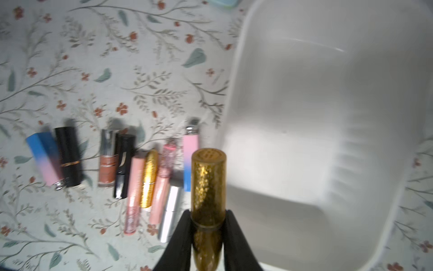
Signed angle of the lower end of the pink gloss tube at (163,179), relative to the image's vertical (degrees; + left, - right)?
11

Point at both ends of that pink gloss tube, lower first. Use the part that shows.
(154,224) and (170,140)

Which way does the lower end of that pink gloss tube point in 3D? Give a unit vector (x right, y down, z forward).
x=-0.21, y=0.98, z=0.04

